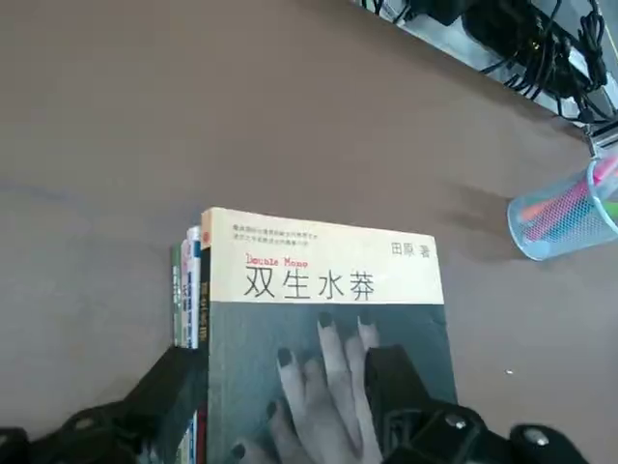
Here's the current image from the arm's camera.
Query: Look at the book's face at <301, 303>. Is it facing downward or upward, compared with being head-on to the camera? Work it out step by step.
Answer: Normal (right, down, forward): [0.49, -0.30, -0.82]
Result: up
